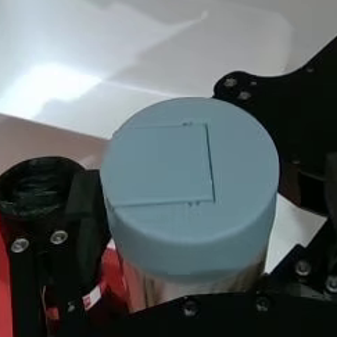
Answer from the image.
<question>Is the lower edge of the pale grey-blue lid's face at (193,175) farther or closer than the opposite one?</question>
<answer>closer</answer>
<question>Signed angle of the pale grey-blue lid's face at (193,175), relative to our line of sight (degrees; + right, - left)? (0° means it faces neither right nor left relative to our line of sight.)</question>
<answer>-5</answer>
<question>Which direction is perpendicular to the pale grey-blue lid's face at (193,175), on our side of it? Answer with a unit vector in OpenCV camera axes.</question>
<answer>(-0.10, -0.62, -0.78)</answer>
